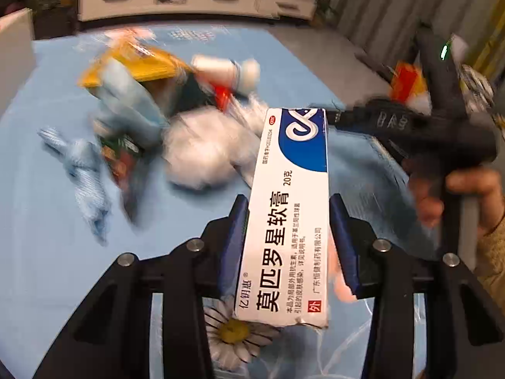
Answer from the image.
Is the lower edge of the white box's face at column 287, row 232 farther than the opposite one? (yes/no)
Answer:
no
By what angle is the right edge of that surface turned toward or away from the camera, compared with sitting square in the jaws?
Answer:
6 deg toward the camera
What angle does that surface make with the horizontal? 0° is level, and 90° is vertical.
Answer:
23 deg
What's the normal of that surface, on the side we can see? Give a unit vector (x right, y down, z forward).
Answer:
x=-0.21, y=-0.52, z=-0.83
